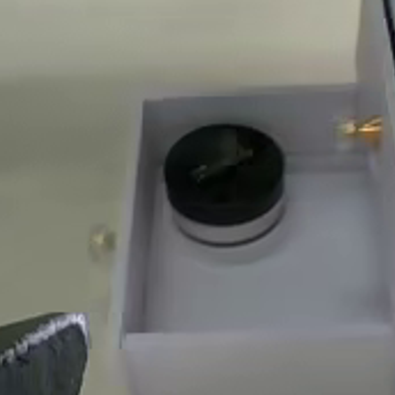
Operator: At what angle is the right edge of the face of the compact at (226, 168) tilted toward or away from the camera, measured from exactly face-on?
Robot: 5 deg toward
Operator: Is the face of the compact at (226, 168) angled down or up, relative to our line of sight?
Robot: up
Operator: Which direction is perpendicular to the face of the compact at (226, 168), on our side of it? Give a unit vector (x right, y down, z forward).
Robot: x=-0.09, y=-0.56, z=-0.82
